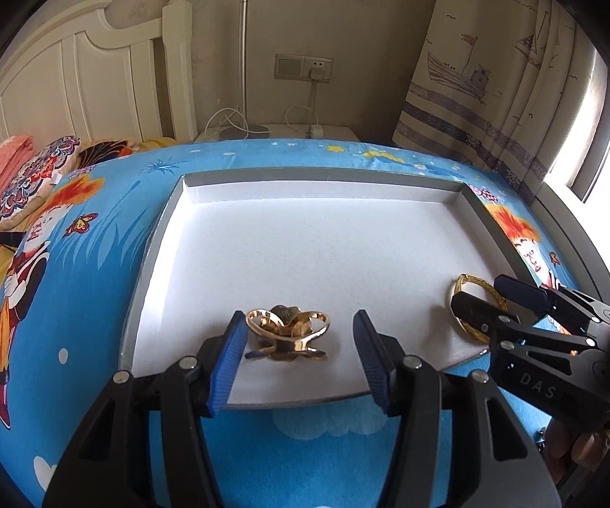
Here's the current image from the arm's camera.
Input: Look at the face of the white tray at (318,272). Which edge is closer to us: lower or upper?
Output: lower
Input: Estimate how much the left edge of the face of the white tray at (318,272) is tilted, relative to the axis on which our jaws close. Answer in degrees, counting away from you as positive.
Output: -4
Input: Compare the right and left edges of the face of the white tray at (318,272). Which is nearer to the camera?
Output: left
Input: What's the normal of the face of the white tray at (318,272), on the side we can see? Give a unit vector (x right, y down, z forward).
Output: x=0.10, y=-0.63, z=-0.77
